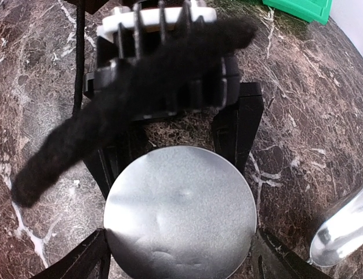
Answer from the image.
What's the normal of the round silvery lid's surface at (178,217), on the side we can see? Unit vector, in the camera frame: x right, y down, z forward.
[0.06, -0.28, -0.96]
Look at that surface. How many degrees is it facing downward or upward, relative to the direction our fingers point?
42° upward
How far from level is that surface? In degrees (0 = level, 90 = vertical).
2°
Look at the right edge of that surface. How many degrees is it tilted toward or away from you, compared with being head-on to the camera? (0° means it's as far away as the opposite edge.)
3° away from me
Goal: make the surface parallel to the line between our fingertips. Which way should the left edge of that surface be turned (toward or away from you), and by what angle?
Turn it 4° away from me
